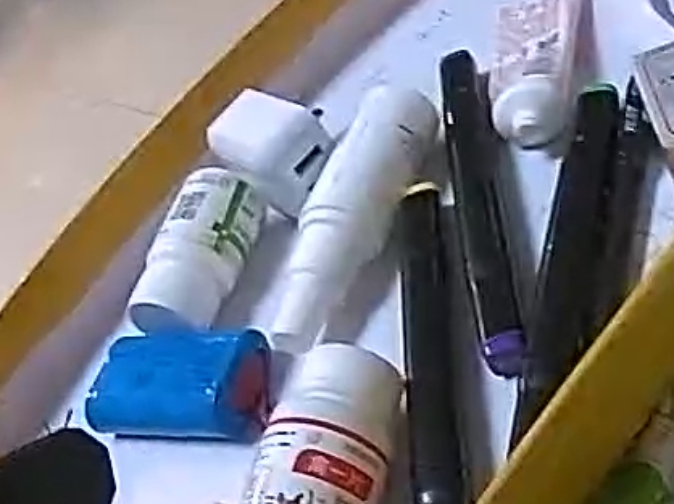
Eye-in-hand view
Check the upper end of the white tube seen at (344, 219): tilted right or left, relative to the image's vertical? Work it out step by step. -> Ends: upper (414, 91); lower (281, 350)
Result: Right
